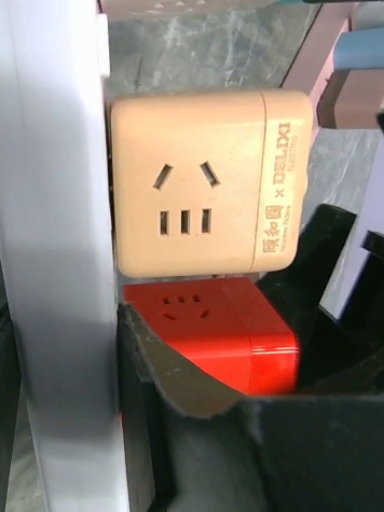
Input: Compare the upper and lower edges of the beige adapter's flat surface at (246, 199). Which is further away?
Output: lower
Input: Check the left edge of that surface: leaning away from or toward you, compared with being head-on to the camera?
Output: toward
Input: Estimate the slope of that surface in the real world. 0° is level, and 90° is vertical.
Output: 45°
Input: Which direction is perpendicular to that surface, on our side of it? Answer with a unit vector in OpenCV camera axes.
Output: (0.23, 0.34, -0.91)
